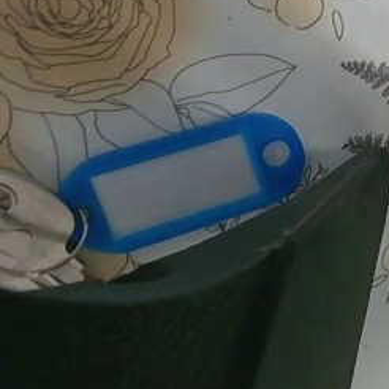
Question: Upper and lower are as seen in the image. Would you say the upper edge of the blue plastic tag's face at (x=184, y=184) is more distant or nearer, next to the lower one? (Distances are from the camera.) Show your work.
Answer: Normal (right, down, forward): (-0.03, 0.27, -0.96)
Result: nearer

